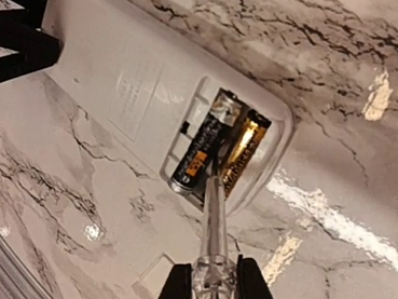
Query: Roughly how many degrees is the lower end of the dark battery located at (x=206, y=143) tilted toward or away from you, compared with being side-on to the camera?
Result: 27° away
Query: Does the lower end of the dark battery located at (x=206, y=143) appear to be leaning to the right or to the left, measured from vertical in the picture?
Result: left
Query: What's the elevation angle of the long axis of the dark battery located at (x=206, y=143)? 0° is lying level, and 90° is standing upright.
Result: 2°
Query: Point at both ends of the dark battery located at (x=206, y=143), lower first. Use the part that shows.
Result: (x=178, y=192) and (x=234, y=94)
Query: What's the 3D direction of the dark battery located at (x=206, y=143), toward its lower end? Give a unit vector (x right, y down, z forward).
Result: [-0.44, 0.77, 0.47]
